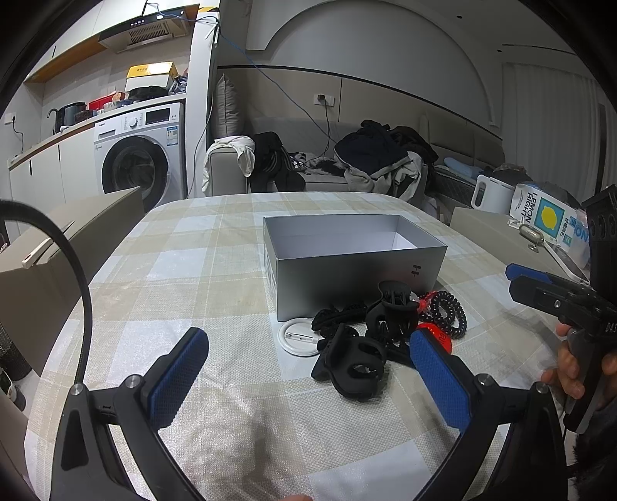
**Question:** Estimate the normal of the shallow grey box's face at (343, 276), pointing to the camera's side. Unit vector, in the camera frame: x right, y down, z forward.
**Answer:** (0.27, 0.45, -0.85)

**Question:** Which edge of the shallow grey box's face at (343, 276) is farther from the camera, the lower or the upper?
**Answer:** lower

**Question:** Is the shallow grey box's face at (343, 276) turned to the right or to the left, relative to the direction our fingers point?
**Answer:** right

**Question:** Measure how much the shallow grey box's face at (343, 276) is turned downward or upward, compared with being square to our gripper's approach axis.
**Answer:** down by 15 degrees

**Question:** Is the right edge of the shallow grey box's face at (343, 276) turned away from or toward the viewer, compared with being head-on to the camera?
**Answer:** away

